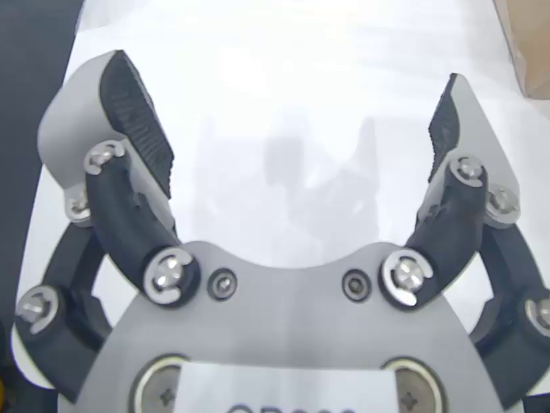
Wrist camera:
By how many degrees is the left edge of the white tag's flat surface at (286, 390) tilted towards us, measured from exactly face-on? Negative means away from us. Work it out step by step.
Normal (right, down, forward): x=-0.04, y=-0.52, z=-0.85
Result: -1
